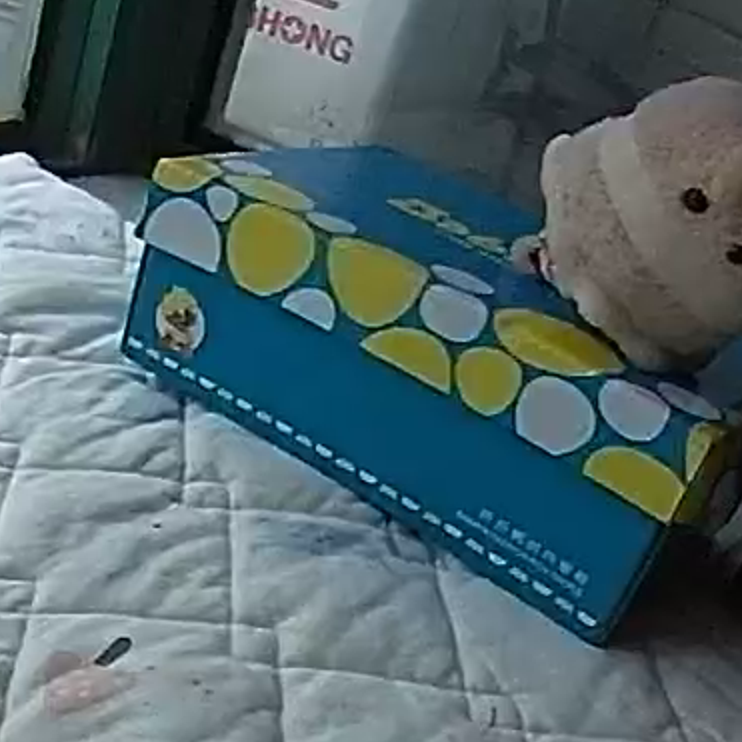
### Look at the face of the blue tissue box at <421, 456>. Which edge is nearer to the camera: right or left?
The right edge.

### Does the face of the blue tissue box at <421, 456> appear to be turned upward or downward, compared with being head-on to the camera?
Downward.

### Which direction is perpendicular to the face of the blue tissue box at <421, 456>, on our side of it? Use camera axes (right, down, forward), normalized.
(-0.54, 0.28, -0.79)

